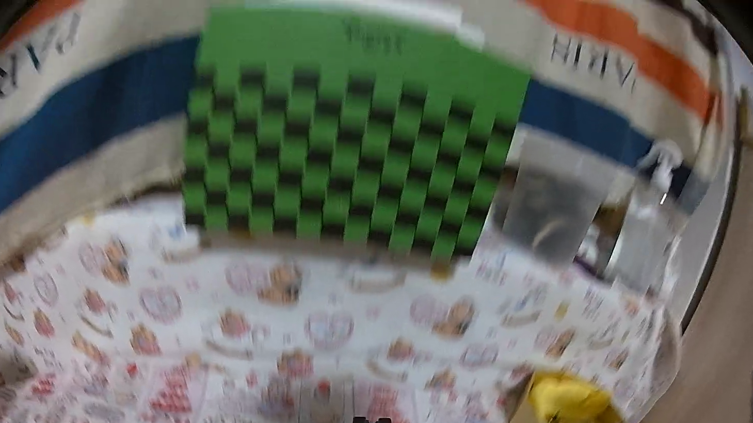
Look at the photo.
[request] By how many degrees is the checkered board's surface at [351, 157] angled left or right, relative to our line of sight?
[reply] 4 degrees right.
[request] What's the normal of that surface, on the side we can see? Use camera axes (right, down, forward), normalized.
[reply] x=0.14, y=0.29, z=-0.95
